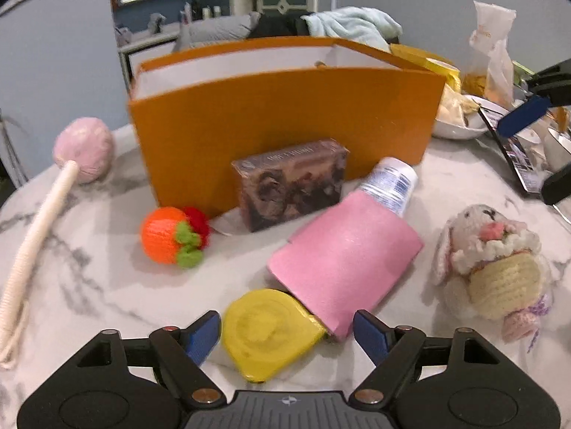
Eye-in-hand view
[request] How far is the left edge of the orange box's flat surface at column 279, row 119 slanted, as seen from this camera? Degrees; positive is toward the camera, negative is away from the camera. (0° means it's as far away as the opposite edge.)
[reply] 25
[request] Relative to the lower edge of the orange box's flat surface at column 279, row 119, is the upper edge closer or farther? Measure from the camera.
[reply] Closer
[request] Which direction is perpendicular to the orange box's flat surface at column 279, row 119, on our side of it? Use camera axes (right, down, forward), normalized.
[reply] (0.41, 0.62, -0.67)
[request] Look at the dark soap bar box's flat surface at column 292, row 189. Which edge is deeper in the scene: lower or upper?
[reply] The lower edge
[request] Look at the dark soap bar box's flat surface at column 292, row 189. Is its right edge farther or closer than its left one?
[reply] Farther
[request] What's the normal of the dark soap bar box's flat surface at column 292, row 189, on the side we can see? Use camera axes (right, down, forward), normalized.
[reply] (0.44, 0.57, -0.70)
